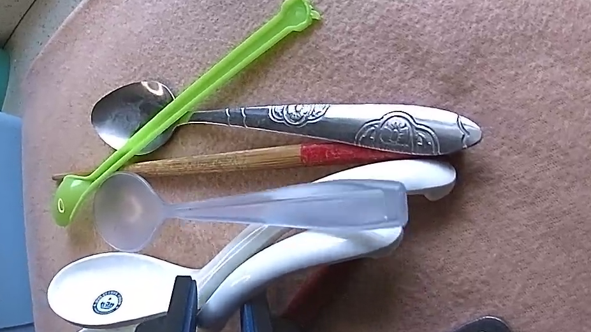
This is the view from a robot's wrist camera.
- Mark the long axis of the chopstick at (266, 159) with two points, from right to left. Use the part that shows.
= (408, 150) and (123, 171)
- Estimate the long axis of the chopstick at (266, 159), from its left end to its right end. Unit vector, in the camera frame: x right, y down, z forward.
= (0.86, -0.05, -0.51)
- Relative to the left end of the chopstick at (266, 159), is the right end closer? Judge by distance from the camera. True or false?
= true
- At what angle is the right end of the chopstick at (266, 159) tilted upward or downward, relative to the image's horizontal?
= 4° up
